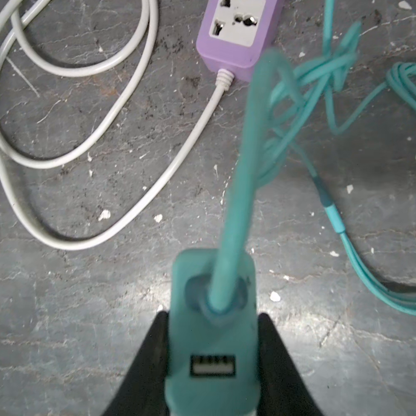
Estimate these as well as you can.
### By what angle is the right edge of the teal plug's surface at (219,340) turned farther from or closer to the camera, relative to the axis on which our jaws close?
3 degrees farther from the camera

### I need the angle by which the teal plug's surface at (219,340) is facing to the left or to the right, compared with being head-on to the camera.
4 degrees to the right

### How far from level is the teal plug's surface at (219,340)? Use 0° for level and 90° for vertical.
24 degrees

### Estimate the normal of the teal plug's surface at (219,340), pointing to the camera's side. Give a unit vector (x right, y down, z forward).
(0.03, -0.20, -0.98)

